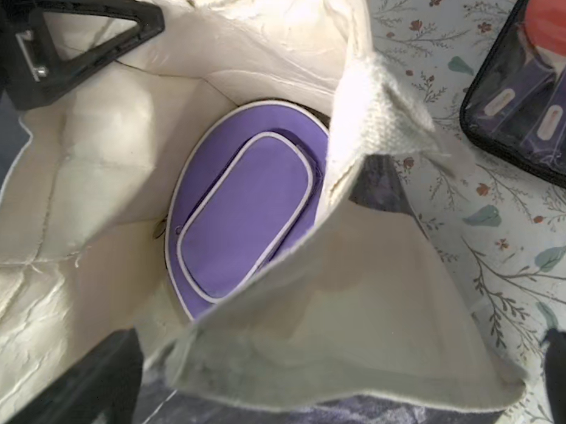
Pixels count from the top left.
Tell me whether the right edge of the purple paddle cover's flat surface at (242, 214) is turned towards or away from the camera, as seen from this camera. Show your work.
Normal (right, down, forward): [-0.51, -0.12, -0.85]
Result: Towards
